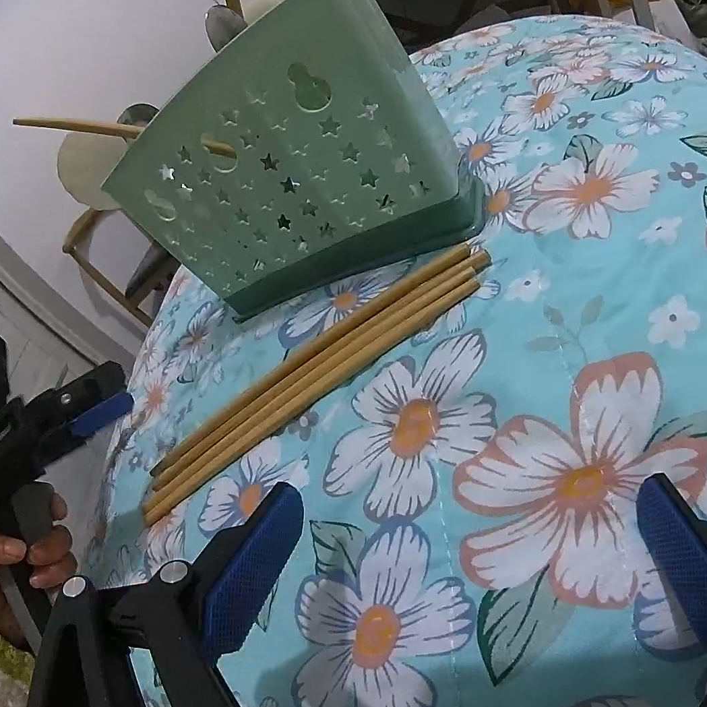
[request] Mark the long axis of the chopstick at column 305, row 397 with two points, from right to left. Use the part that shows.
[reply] column 478, row 281 and column 143, row 521
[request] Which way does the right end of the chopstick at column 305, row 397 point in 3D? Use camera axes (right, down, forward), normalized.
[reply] x=0.79, y=-0.54, z=-0.27
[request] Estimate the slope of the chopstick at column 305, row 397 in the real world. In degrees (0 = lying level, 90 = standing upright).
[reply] 1 degree
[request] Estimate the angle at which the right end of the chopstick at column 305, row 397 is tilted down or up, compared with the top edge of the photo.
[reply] 36 degrees up
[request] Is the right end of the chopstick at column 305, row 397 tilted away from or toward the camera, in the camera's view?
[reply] Toward
